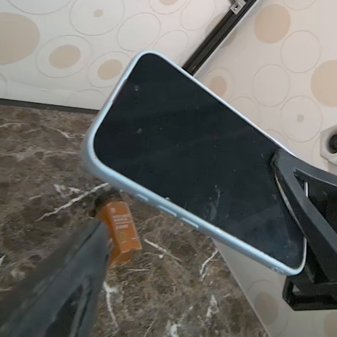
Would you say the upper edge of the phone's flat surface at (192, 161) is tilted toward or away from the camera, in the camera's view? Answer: away
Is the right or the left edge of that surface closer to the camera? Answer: left
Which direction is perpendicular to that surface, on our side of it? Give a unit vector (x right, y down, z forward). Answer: x=0.50, y=-0.24, z=-0.83
